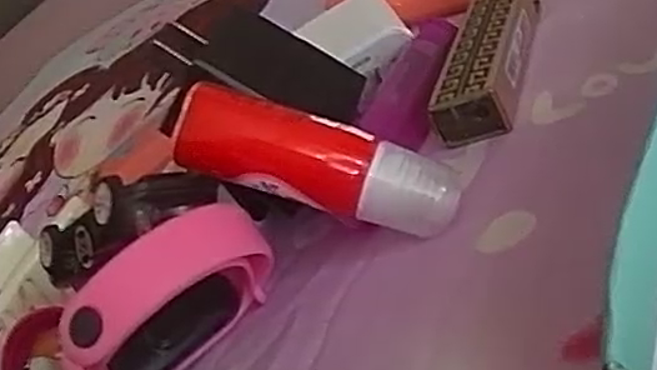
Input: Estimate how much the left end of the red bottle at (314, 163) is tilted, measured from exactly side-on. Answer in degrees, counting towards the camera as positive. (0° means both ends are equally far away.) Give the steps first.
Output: Ends: left (176, 115); right (454, 213)
Axis, right to left (right, down, forward): [-0.94, -0.34, 0.09]
Result: -7
